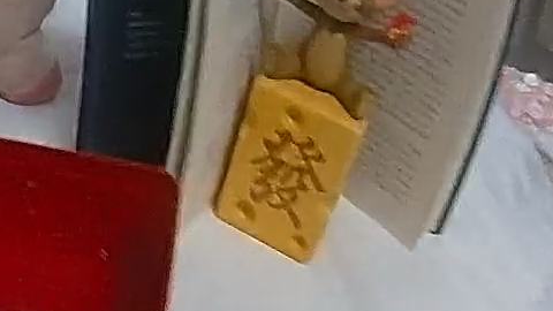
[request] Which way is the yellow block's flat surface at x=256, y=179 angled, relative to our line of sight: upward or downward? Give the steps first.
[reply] Normal (right, down, forward): (-0.25, 0.40, -0.88)
Result: downward
